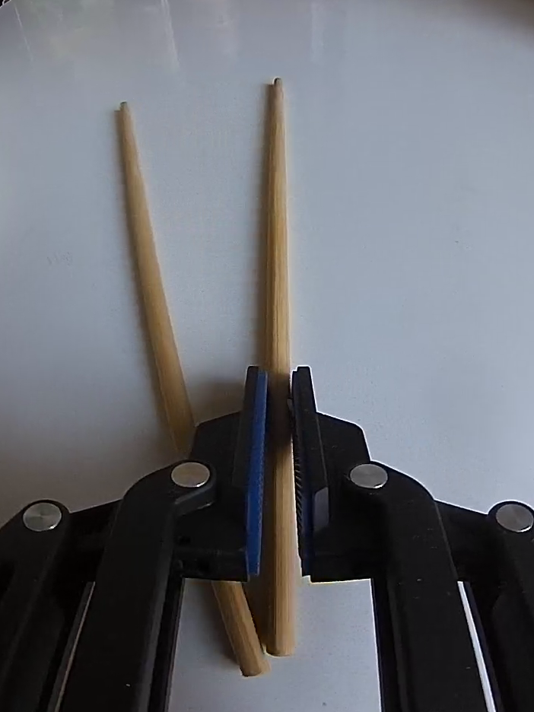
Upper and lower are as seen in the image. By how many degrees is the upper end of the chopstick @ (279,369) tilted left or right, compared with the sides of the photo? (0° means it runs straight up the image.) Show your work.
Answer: Ends: upper (274,78); lower (283,655)
Result: Left by 1 degree.
